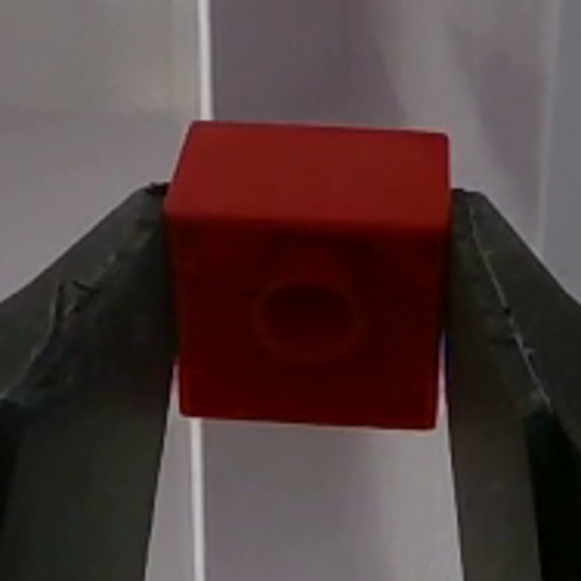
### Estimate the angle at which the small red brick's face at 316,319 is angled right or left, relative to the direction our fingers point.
left by 4°

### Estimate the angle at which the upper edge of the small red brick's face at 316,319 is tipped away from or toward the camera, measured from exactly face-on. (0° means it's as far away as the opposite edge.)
toward by 39°

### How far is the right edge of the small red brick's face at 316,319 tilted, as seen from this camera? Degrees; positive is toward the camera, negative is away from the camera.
7

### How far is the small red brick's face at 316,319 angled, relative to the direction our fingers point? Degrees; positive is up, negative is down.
23

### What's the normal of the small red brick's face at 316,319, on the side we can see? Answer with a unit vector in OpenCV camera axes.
x=-0.12, y=0.61, z=-0.78

